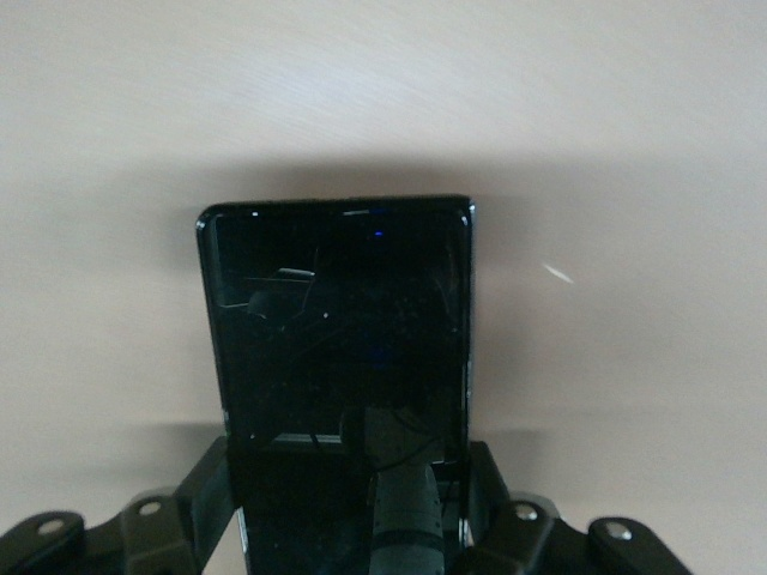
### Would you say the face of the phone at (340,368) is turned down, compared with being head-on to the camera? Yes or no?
yes

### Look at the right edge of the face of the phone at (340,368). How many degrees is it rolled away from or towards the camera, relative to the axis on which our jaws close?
towards the camera by 3 degrees

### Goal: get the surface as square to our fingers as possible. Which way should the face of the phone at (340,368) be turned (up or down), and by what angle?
turn it up by 9 degrees

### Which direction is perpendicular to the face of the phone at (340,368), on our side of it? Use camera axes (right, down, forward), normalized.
[-0.05, 0.27, -0.96]

